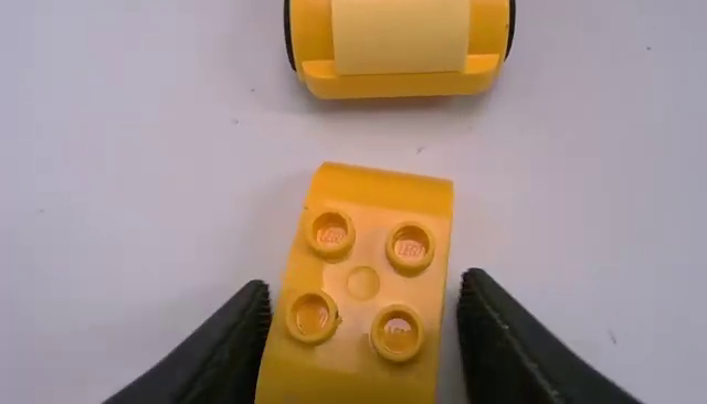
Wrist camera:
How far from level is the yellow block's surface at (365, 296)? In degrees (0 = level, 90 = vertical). 3 degrees.
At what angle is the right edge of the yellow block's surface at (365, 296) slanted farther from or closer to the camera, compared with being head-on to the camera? Closer by 3 degrees.
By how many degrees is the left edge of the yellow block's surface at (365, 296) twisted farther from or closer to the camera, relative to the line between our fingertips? Farther by 3 degrees.
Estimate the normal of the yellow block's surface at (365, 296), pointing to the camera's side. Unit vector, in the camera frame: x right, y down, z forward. x=-0.07, y=-0.31, z=-0.95
